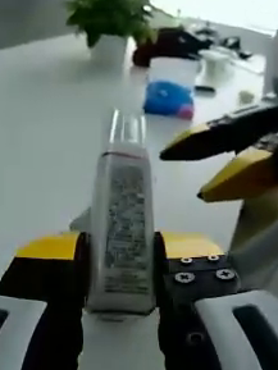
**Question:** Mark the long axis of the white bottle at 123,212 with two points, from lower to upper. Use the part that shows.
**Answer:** 119,314 and 124,109

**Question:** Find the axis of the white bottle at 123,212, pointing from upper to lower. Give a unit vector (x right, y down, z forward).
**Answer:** [0.02, 0.82, -0.57]

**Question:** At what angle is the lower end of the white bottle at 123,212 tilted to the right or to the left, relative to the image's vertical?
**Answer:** to the left by 1 degree

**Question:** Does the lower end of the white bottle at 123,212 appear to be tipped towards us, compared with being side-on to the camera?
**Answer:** yep

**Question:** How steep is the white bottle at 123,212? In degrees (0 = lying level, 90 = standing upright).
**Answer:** 13 degrees

